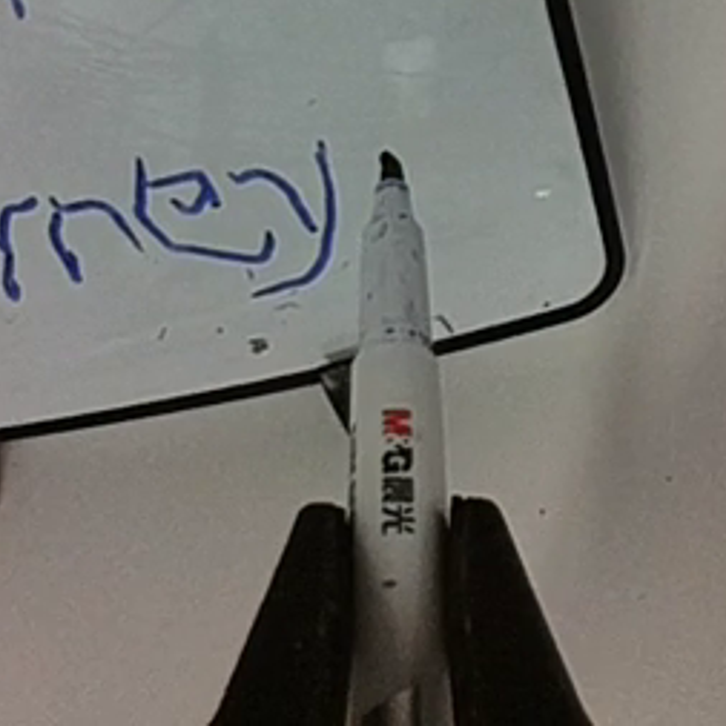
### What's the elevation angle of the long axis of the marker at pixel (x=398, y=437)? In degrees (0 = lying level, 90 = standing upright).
20 degrees

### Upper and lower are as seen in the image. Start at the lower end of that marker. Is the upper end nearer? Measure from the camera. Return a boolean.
false

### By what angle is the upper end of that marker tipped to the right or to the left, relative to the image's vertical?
0 degrees

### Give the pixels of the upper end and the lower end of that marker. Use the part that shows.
(x=398, y=153) and (x=399, y=721)

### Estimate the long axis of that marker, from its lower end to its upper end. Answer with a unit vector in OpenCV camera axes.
x=0.03, y=-0.74, z=0.67

